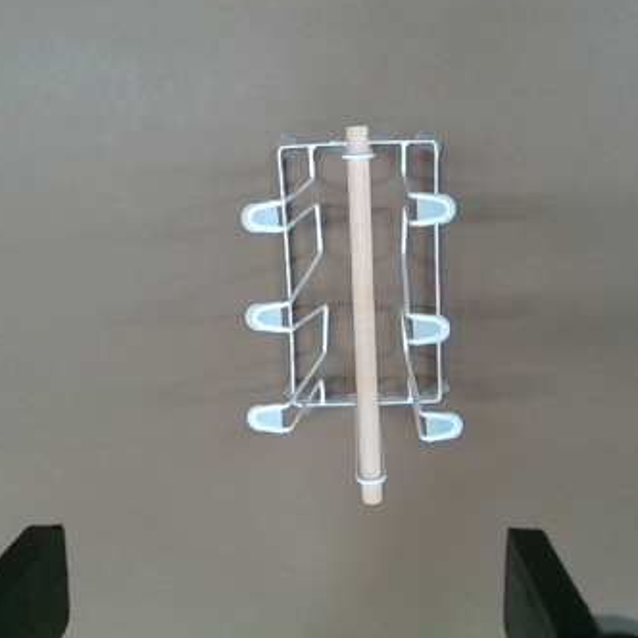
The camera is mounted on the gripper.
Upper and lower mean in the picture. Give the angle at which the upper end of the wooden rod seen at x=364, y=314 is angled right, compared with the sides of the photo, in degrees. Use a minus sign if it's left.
-2
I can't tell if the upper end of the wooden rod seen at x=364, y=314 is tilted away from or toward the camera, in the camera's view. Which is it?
toward
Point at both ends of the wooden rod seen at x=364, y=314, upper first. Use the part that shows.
x=357, y=127 and x=371, y=504
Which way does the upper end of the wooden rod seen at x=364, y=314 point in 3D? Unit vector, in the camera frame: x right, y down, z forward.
(-0.05, -0.97, -0.23)
